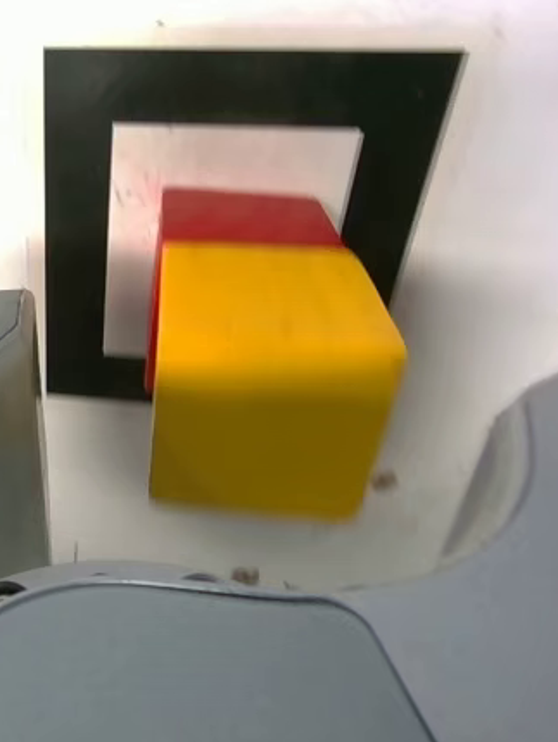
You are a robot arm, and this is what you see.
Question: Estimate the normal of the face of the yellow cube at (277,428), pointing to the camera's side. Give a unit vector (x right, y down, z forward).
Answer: x=0.15, y=0.52, z=-0.84

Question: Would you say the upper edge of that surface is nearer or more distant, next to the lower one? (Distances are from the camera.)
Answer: nearer

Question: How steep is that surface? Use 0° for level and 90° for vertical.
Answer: 2 degrees

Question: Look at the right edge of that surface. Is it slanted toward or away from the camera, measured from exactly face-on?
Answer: away from the camera

